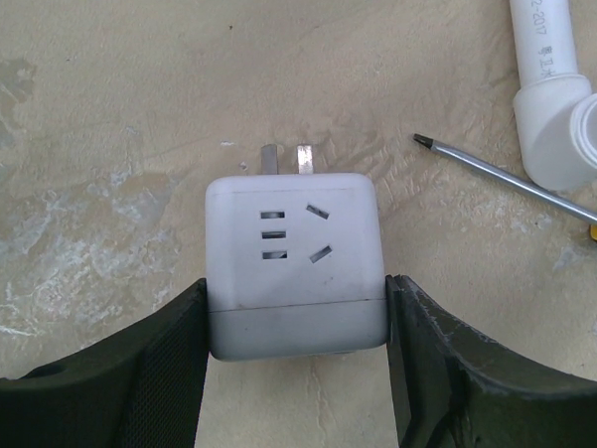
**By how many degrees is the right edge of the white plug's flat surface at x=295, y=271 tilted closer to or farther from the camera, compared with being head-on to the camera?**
3° farther

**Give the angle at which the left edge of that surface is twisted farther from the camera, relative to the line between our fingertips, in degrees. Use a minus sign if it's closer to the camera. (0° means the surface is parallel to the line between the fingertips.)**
-7

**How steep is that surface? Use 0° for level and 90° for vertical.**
2°

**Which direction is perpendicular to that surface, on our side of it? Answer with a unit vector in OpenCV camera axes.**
(0.07, -0.12, -0.99)

